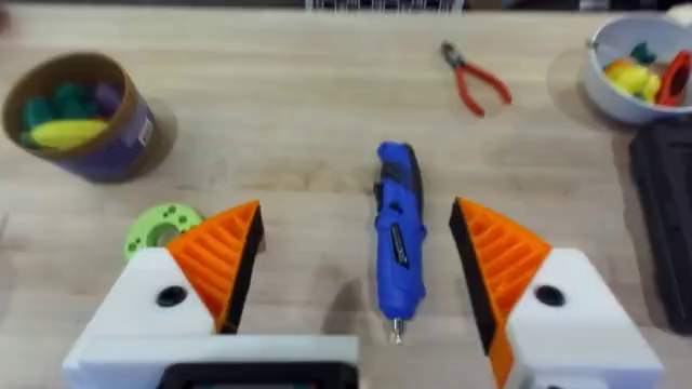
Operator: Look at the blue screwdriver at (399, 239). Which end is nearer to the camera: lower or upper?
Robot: Lower.
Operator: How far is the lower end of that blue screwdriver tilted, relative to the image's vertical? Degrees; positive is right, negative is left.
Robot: 1
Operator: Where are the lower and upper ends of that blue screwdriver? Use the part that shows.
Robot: (401, 343) and (398, 141)
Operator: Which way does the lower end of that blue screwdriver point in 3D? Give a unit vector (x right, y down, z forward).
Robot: [-0.05, 0.90, -0.43]
